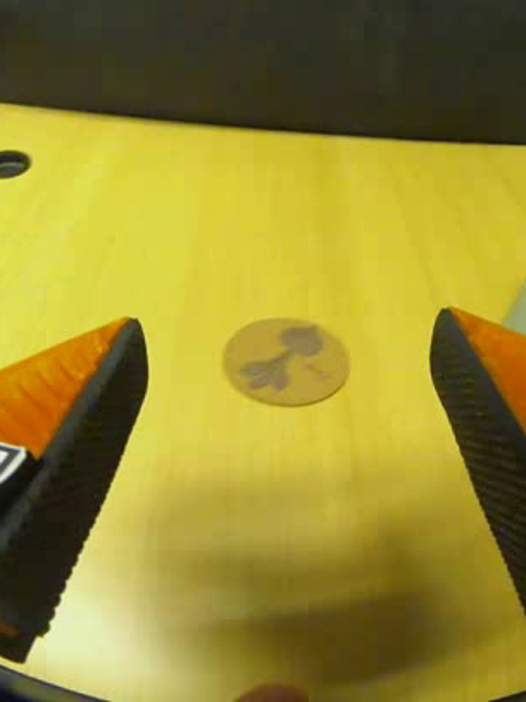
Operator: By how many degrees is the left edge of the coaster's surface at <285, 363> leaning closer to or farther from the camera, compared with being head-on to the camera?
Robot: 6° closer to the camera
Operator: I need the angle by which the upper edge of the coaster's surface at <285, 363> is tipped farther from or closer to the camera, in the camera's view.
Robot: 33° farther from the camera
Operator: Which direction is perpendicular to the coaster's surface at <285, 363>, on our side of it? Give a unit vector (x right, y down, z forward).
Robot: [0.07, -0.56, -0.82]
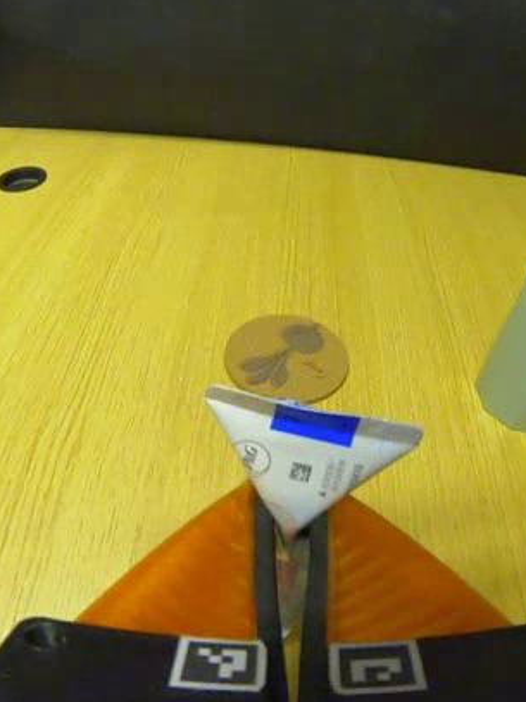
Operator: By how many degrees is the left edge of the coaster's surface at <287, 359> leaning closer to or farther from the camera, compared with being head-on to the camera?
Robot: 7° closer to the camera
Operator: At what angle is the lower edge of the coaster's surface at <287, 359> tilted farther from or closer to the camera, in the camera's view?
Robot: 39° closer to the camera
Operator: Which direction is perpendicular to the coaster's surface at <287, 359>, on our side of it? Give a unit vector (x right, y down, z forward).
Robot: [0.06, -0.64, -0.77]
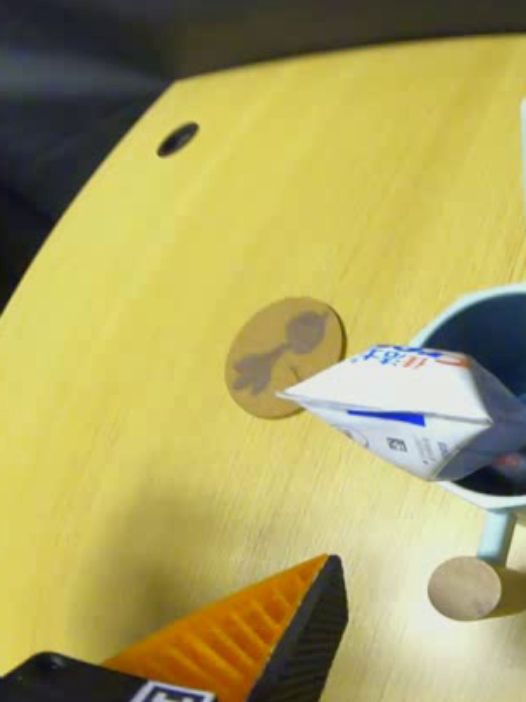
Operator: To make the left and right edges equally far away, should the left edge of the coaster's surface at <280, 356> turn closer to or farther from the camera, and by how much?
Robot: Turn it 35° closer to the camera
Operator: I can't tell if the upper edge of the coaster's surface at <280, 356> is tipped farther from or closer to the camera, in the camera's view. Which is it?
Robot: Farther from the camera
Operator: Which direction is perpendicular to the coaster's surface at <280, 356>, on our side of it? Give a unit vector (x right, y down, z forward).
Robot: [-0.54, -0.43, -0.73]
